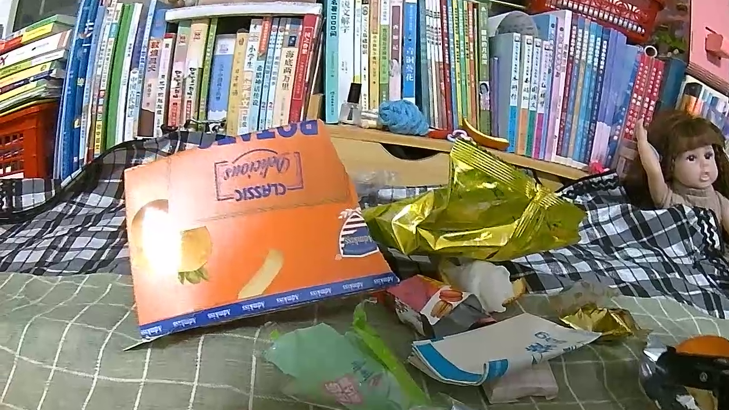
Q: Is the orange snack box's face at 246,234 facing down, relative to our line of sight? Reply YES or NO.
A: NO
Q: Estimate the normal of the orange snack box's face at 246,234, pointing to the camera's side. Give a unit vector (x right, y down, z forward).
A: [0.35, -0.23, -0.91]
